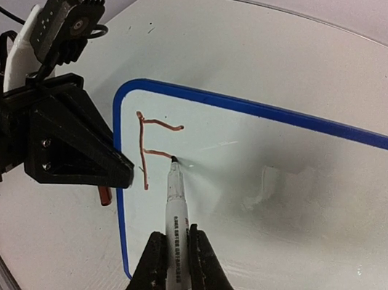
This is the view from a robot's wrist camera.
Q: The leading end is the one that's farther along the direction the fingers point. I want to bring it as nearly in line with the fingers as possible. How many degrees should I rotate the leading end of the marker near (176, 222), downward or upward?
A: Turn it upward by 3°
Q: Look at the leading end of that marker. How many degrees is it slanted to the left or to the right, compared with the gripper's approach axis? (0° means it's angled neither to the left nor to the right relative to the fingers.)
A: To the left by 1°
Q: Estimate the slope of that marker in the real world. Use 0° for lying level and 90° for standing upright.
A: 28°
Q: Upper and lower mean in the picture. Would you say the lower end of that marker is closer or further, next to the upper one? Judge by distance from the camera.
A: Closer
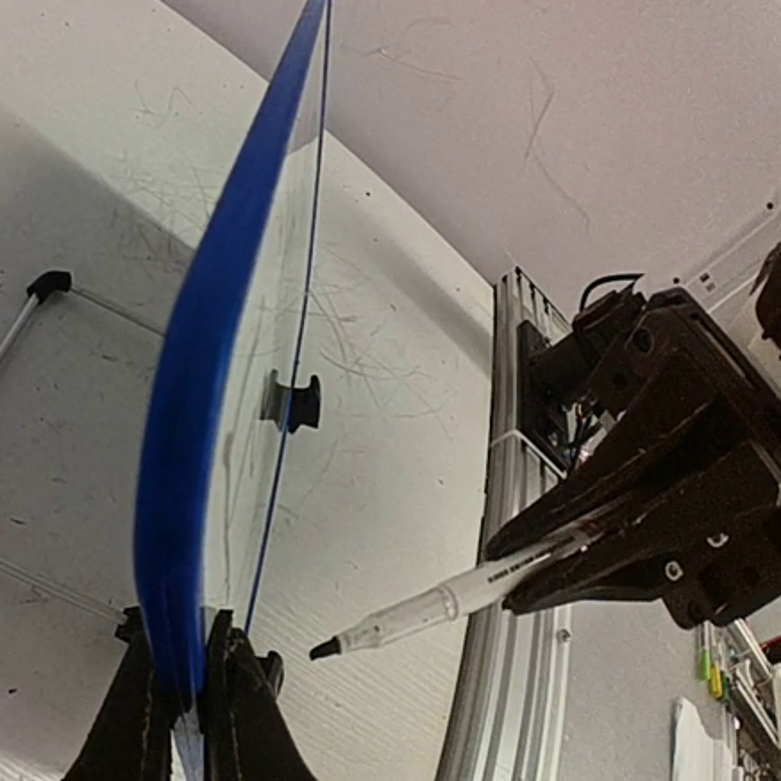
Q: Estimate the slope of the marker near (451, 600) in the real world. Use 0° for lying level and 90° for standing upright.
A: 29°
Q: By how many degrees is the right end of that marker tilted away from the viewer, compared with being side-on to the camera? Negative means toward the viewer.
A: 27
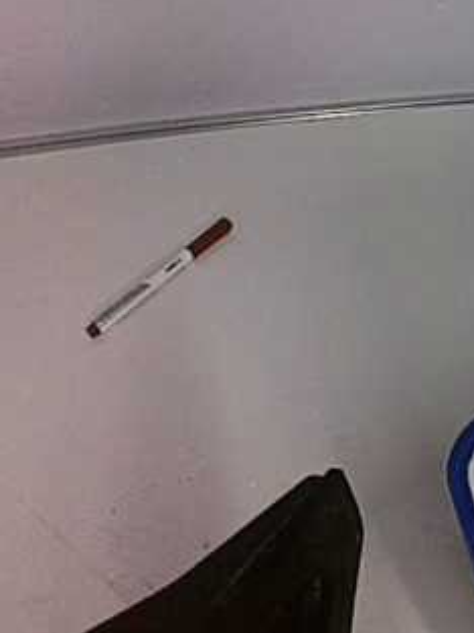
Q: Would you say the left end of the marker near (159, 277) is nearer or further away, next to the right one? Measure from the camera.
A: Nearer
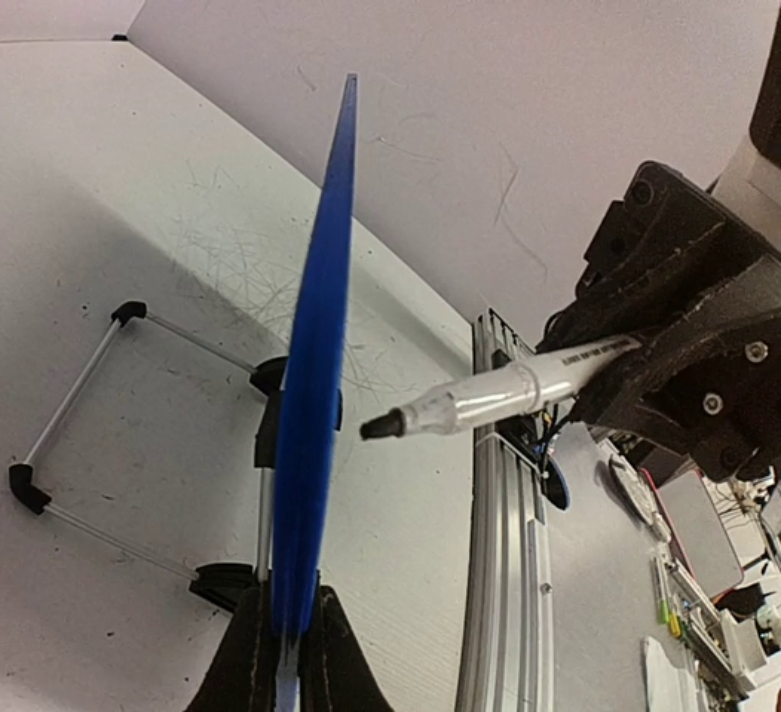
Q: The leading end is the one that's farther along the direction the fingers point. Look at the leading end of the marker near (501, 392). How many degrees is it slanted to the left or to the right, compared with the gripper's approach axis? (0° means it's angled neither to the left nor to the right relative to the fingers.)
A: To the right by 66°
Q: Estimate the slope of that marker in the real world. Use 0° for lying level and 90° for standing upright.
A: 26°
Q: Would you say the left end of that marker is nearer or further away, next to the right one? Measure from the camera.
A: Nearer
